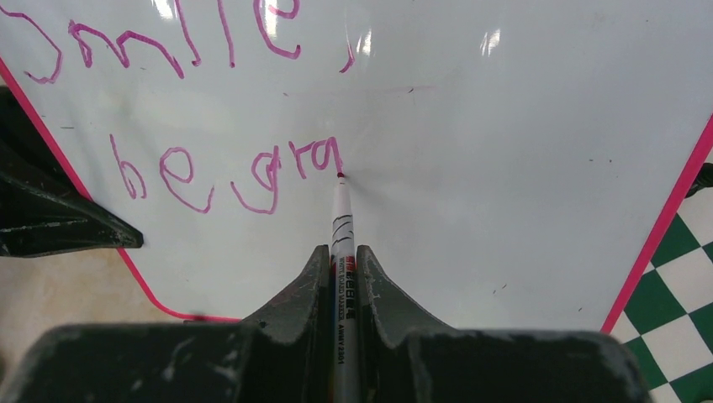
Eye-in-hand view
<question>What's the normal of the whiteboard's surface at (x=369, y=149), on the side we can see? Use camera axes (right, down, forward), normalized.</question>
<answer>x=-0.16, y=0.58, z=-0.80</answer>
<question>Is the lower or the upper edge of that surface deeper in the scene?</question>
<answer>Lower</answer>
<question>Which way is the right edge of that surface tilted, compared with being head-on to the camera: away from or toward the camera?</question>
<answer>Toward</answer>
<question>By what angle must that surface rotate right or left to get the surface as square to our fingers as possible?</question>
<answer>Turn it 9 degrees right</answer>
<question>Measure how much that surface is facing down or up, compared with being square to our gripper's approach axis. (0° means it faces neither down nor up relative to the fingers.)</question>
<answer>13 degrees up</answer>
